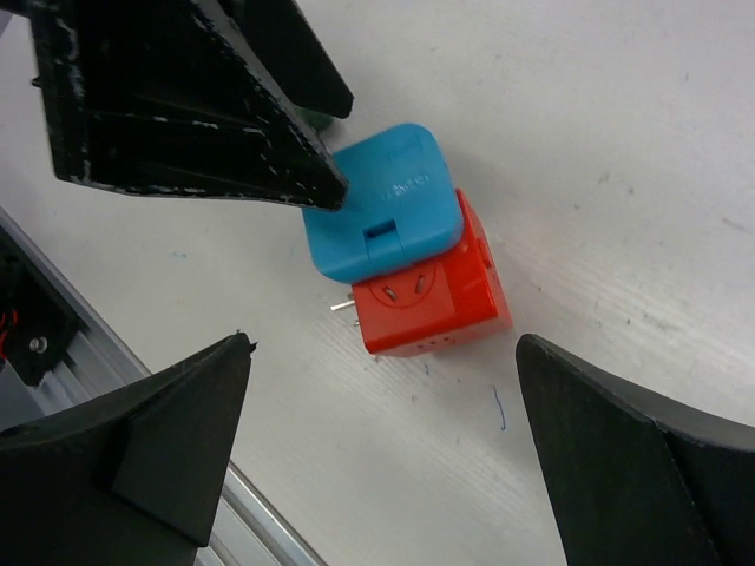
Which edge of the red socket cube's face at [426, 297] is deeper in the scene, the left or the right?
The left edge
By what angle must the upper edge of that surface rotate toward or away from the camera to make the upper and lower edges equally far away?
Turn it 4° toward the camera
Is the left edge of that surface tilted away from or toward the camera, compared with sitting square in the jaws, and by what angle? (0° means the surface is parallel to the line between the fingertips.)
19° away from the camera
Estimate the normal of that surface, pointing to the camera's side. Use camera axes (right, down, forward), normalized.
x=-0.35, y=-0.10, z=-0.93
